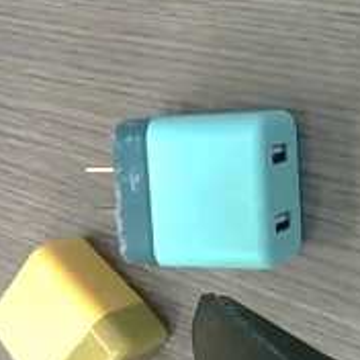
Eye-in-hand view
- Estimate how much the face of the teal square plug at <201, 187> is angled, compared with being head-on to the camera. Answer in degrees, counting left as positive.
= 25
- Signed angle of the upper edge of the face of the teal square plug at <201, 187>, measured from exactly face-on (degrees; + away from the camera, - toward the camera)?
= -6
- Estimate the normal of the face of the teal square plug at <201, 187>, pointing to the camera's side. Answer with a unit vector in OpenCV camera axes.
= (-0.44, 0.08, -0.89)
